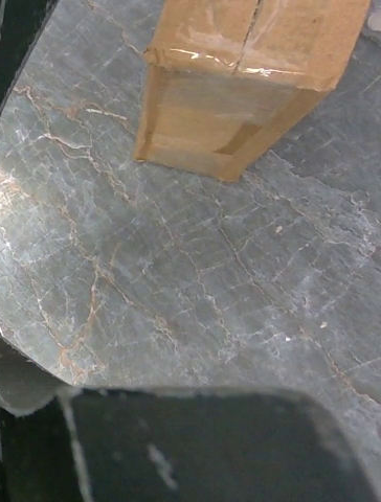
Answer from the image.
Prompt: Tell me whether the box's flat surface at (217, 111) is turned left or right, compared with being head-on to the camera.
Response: left

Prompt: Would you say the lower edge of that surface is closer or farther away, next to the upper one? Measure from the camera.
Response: farther away

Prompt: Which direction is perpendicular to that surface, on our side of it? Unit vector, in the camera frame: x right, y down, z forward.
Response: [-0.30, 0.95, -0.14]

